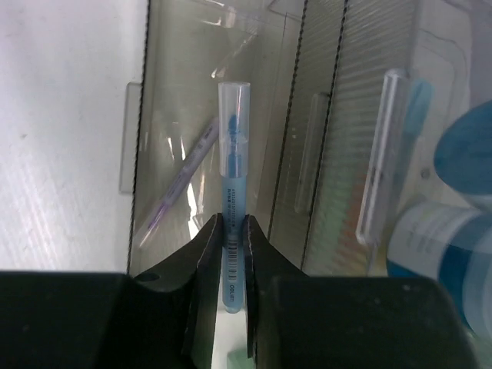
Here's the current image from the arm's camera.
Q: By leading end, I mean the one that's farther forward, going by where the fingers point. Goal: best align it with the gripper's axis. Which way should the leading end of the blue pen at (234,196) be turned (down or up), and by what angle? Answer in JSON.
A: {"turn": "down", "degrees": 61}
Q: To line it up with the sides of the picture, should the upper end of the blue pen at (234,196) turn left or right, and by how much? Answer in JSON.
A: {"turn": "none", "degrees": 0}
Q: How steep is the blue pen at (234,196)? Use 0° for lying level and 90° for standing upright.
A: 12°
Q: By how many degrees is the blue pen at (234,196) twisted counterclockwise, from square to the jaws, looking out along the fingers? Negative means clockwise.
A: -1
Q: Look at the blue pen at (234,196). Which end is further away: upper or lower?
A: Lower
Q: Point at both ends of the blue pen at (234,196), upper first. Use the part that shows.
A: (234,82) and (233,313)
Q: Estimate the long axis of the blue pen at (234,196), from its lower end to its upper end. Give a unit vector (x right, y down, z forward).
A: [0.02, -0.93, -0.36]
